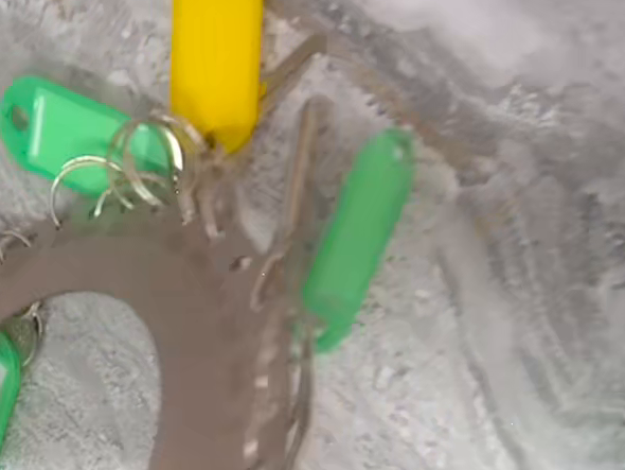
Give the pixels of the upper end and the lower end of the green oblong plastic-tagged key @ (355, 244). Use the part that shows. (399, 129) and (314, 350)
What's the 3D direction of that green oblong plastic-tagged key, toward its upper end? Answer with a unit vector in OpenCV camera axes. [0.36, -0.91, 0.19]
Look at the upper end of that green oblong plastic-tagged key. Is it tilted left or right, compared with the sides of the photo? right
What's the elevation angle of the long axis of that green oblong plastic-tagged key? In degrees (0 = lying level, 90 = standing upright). 14 degrees
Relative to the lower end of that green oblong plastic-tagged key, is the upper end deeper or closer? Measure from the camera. deeper
